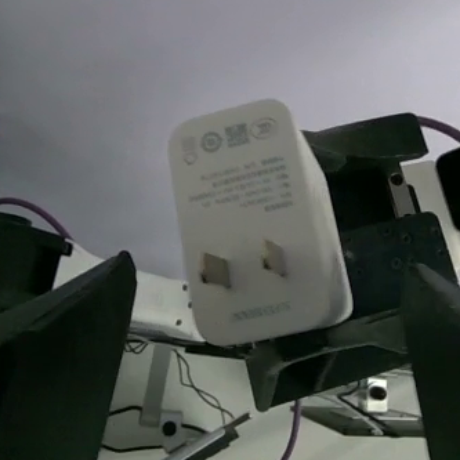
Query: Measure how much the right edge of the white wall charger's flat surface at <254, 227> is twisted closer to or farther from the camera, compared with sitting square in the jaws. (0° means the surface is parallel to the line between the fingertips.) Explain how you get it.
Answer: Normal (right, down, forward): [-0.17, -0.13, -0.98]
Line between the fingertips: [0.99, 0.01, -0.12]
Result: 3 deg closer.
